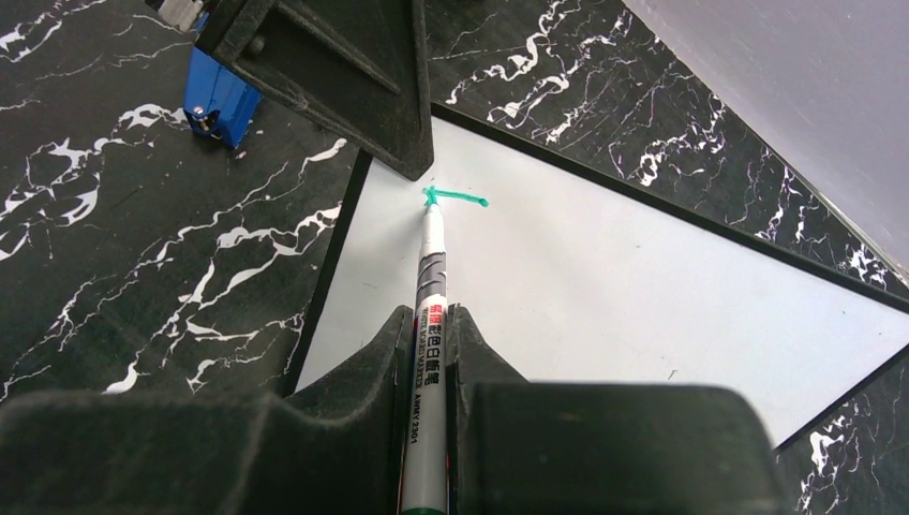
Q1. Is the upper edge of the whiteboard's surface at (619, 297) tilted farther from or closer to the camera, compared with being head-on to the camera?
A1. closer

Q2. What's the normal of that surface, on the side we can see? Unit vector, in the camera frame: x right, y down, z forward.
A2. (0.01, 0.51, -0.86)

